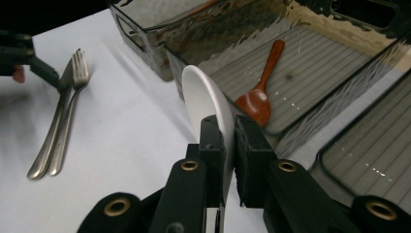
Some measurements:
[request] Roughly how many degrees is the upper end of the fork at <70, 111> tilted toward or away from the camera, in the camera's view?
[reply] 40° away from the camera
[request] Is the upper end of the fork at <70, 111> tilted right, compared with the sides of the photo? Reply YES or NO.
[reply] YES
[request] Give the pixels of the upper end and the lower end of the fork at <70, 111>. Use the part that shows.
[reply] <87, 52> and <53, 175>
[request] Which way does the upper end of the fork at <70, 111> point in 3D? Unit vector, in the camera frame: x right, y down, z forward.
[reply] [-0.17, -0.78, 0.60]
